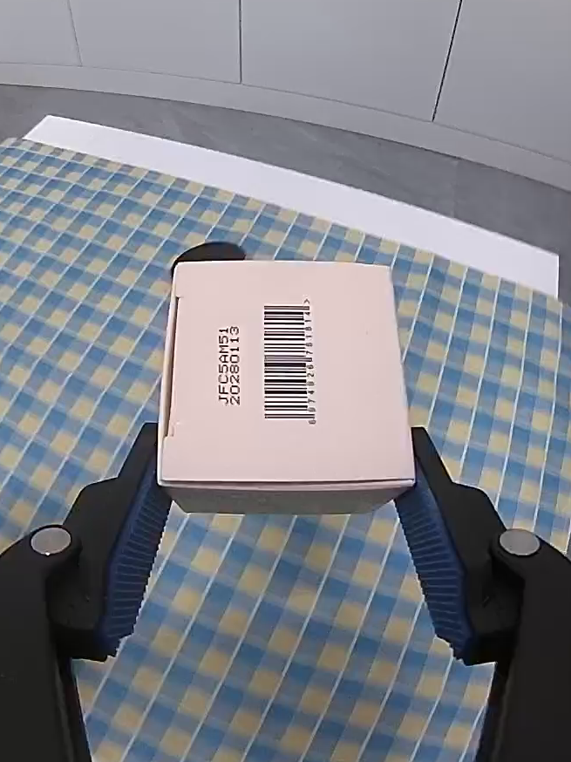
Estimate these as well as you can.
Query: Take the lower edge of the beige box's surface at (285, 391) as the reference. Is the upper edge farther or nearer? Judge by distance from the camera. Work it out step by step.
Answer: Normal (right, down, forward): x=0.03, y=-0.35, z=-0.94
Result: farther
